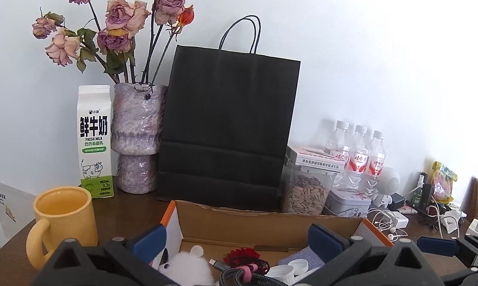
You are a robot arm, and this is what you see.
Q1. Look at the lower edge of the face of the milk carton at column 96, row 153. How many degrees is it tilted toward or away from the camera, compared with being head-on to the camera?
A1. 14 deg away

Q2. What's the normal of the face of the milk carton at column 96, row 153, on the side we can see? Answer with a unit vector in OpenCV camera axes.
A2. x=0.63, y=0.21, z=-0.75

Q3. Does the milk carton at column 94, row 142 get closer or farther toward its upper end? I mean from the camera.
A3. Closer

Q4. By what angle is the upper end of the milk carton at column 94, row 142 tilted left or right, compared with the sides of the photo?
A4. 1 deg left

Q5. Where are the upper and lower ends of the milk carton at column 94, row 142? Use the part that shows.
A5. column 95, row 85 and column 98, row 199

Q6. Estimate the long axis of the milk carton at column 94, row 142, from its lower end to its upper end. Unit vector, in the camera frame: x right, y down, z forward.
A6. x=0.11, y=-0.98, z=-0.16

